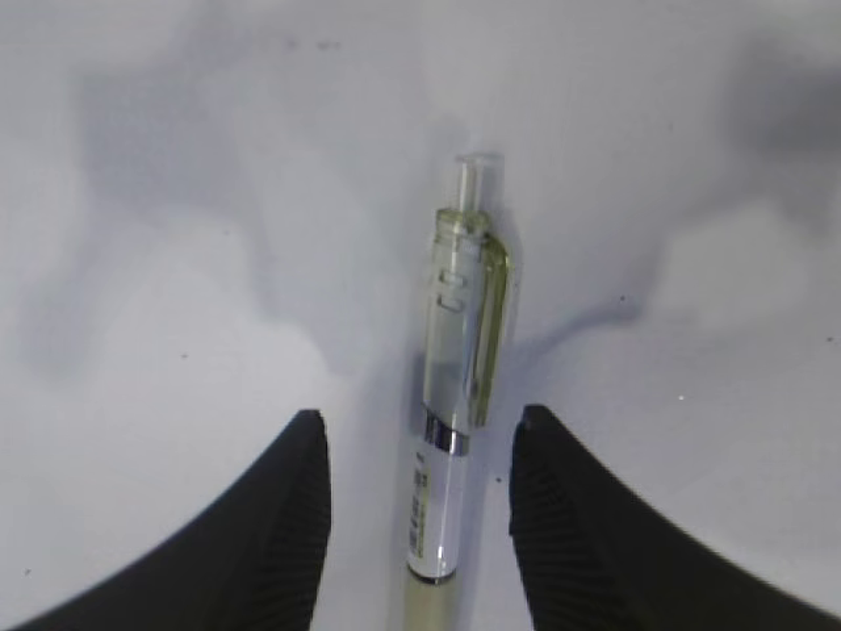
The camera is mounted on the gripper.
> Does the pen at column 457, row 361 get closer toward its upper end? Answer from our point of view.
Yes
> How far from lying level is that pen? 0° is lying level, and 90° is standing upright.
3°
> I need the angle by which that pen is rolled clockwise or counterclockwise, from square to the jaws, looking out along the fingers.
5° CW
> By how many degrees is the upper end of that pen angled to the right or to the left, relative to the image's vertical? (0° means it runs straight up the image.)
7° right
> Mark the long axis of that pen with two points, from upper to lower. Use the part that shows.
column 480, row 155 and column 431, row 584
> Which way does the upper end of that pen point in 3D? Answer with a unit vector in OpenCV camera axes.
x=0.09, y=-0.96, z=-0.28
